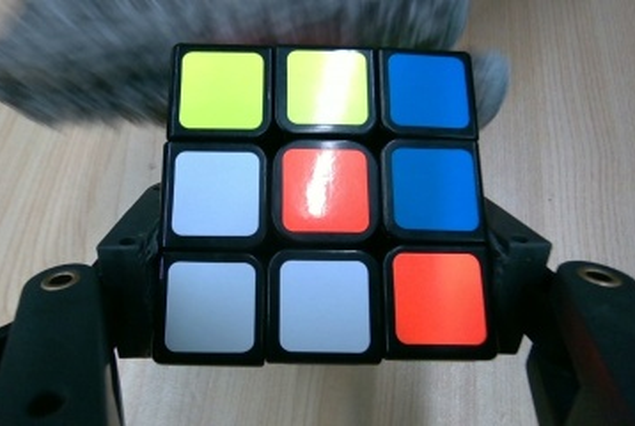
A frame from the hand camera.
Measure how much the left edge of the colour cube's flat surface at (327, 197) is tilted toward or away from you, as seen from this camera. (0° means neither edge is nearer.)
Toward by 8°
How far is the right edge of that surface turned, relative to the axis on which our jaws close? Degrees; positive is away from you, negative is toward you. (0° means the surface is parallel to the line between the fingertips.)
1
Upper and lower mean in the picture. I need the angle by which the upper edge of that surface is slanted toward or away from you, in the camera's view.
Away by 15°
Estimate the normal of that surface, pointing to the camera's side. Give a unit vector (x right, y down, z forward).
[0.11, -0.21, -0.97]
